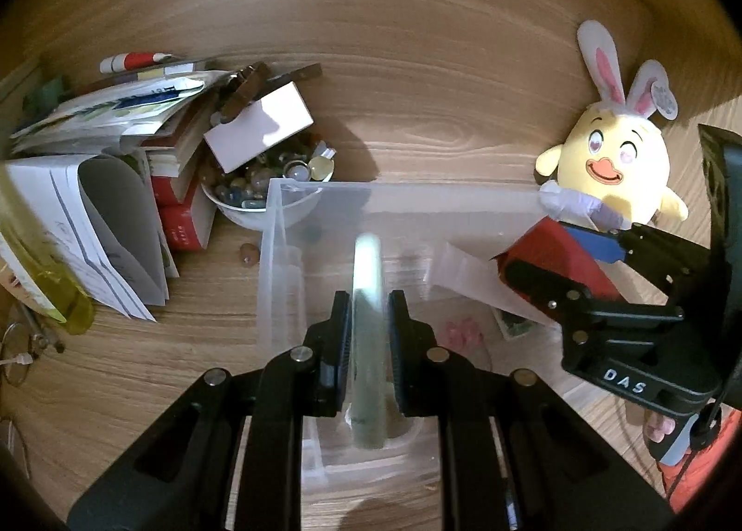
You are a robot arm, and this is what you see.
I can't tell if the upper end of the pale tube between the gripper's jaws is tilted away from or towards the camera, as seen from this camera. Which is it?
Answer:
Away from the camera.
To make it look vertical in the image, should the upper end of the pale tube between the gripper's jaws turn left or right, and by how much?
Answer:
Turn it right by 1°.
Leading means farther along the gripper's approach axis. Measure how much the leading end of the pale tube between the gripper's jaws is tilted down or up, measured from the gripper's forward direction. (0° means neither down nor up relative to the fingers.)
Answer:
Up by 45°.
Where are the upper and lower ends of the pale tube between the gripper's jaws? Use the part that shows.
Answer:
<367, 234> and <369, 448>
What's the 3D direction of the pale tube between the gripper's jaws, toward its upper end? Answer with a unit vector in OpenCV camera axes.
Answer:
[-0.01, -0.92, 0.38]
